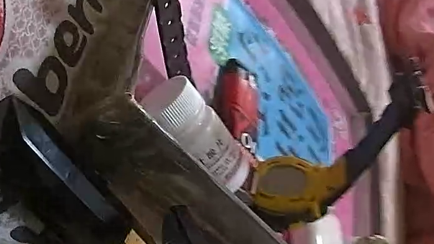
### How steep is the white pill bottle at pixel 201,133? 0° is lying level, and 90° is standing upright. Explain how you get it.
Ends: upper 156,85; lower 245,181
Axis, lower to upper (right, down, forward): [-0.60, -0.66, -0.45]
Up: [0.81, -0.21, -0.54]
Result: 6°

